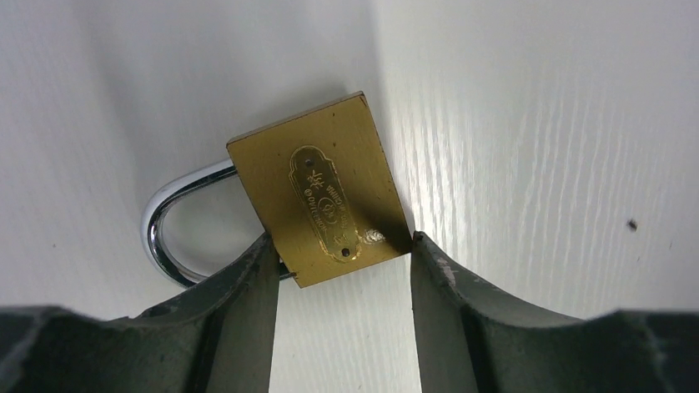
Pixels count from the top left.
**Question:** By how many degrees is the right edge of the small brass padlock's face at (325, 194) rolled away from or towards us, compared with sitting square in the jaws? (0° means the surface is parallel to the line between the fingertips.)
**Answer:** 4° away from us

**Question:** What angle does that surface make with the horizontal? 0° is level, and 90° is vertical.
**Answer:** 3°

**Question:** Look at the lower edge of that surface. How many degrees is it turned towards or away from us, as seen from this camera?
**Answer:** 17° away from us

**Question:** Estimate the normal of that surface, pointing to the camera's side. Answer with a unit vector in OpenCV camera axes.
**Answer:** x=0.07, y=0.30, z=-0.95

